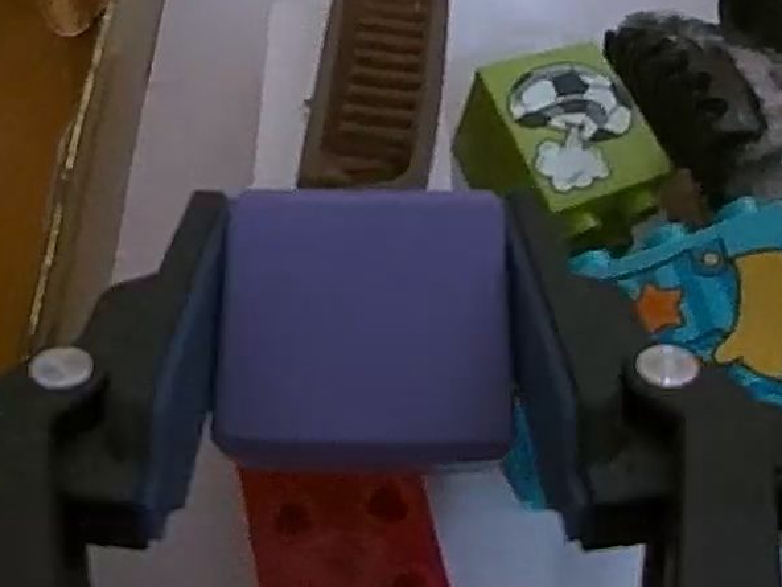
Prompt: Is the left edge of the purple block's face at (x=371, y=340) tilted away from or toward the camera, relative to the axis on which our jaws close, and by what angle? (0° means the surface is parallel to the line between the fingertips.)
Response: away from the camera by 3°

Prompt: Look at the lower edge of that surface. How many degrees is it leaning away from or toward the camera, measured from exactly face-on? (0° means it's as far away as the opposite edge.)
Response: toward the camera by 11°

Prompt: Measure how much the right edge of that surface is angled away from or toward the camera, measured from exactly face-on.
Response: toward the camera by 2°

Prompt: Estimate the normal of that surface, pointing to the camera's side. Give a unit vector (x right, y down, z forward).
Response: [-0.01, -0.25, -0.97]

